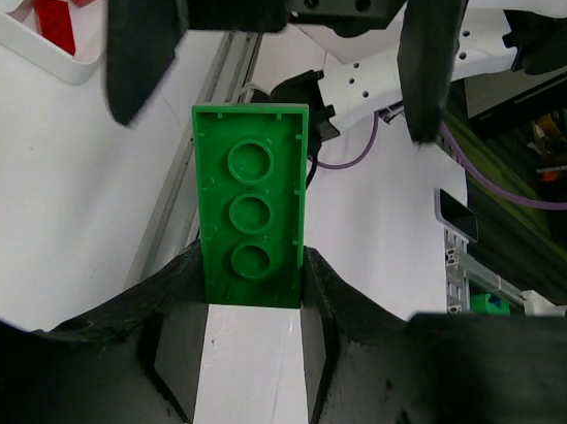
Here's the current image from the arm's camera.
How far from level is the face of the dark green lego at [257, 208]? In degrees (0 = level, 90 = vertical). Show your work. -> Normal (right, down, forward): [0.00, 0.37, -0.93]
Up: [0.62, -0.30, -0.73]
Result: 56°.
